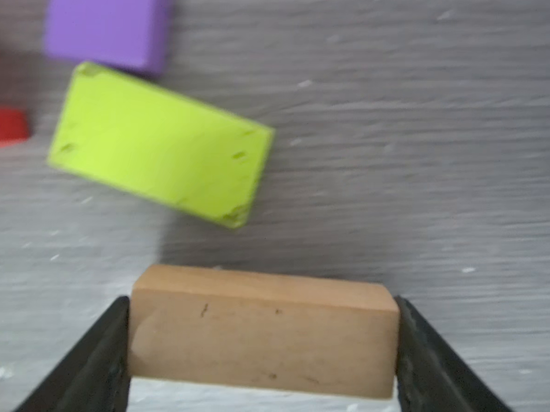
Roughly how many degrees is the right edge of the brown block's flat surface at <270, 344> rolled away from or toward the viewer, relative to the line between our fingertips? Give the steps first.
Normal (right, down, forward): [-0.01, 0.24, -0.97]
Line between the fingertips: [1.00, 0.00, 0.00]
Result: toward by 1 degree
